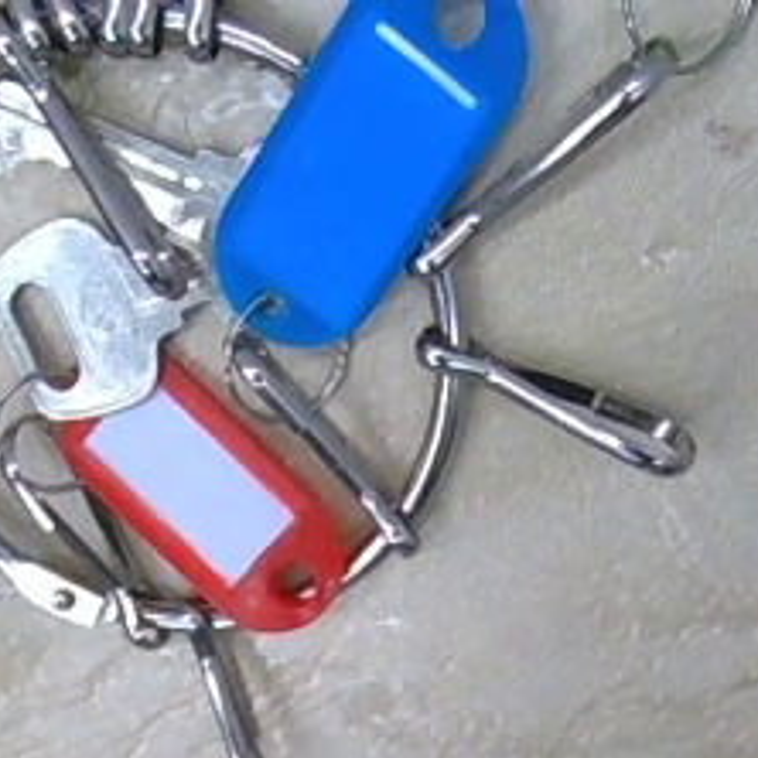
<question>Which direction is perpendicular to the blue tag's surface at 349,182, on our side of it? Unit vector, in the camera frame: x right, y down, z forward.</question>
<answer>[-0.12, 0.27, -0.96]</answer>
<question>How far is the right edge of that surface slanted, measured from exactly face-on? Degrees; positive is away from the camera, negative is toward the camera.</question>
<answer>-8</answer>
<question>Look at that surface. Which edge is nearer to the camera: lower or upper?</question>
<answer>upper</answer>
